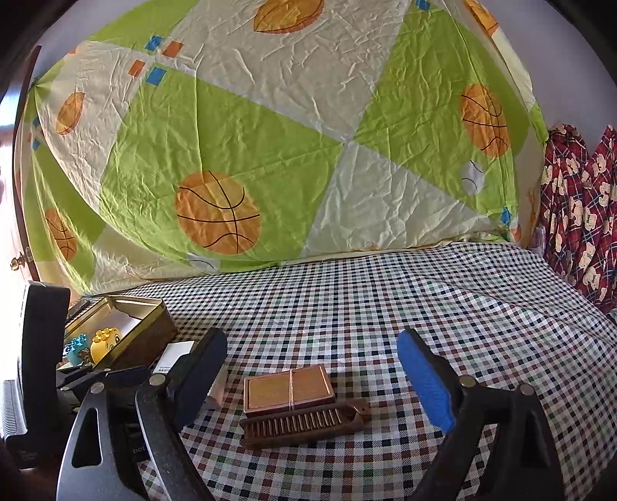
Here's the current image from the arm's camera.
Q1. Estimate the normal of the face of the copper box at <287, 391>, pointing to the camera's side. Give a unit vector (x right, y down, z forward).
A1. [-0.14, -0.94, -0.30]

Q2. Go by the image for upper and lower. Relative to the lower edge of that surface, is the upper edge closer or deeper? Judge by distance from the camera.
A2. Deeper.

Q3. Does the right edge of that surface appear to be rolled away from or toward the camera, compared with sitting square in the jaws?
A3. Toward.

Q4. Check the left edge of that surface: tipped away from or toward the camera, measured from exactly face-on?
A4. Away.

